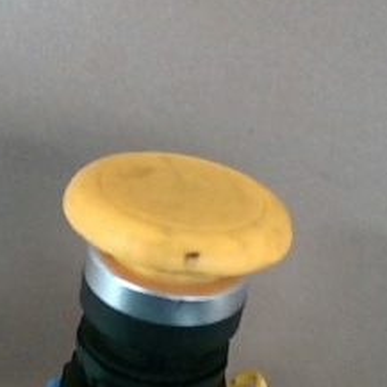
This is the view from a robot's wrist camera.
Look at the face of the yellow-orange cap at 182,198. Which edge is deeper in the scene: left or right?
the right edge
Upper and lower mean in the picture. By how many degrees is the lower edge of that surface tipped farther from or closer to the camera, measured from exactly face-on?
61° closer to the camera
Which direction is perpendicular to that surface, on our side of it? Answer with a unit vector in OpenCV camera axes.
(0.14, -0.87, -0.47)
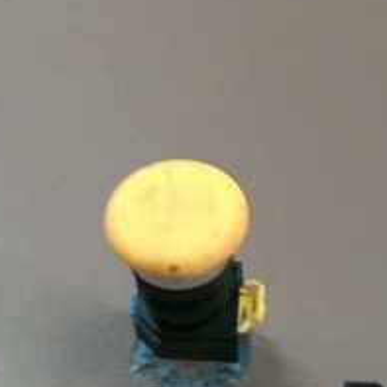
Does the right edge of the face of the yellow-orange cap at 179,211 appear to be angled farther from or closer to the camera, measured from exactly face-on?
closer to the camera
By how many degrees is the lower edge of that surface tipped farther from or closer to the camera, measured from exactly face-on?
38° closer to the camera
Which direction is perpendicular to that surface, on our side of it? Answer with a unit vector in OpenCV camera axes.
(-0.11, -0.63, -0.77)
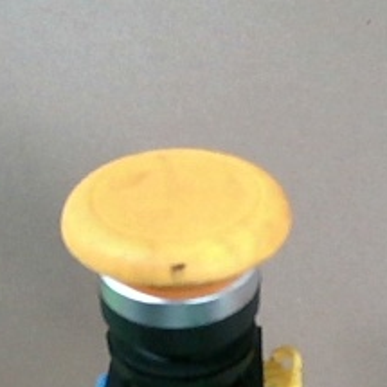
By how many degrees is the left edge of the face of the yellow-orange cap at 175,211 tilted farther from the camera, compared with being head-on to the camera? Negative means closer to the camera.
6
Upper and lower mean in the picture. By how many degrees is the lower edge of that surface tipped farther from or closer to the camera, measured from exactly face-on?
56° closer to the camera
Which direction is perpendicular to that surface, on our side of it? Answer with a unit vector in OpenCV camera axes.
(-0.04, -0.85, -0.53)
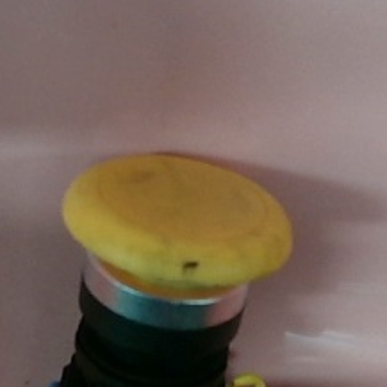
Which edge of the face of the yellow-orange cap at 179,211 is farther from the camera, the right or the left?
the right edge
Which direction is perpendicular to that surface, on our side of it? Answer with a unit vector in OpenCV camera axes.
(0.11, -0.73, -0.67)
